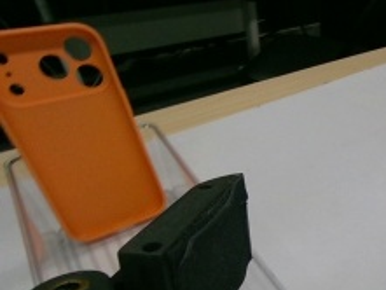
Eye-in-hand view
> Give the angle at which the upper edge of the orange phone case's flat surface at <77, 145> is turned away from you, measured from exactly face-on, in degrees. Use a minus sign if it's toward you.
-8
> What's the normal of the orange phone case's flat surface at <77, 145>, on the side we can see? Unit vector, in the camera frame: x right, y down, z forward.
x=0.24, y=0.14, z=-0.96
